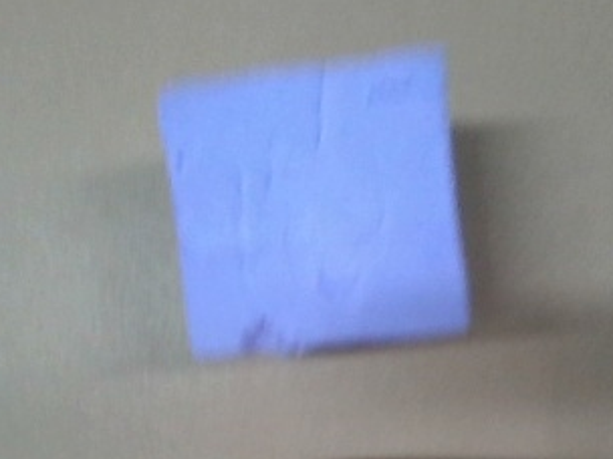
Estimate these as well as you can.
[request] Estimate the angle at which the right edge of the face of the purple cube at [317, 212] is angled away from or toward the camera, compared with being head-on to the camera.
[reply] 8 degrees toward the camera
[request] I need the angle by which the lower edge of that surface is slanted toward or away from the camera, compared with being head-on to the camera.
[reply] 5 degrees toward the camera
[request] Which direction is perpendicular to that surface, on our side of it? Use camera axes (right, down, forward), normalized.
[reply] [-0.15, -0.07, -0.99]
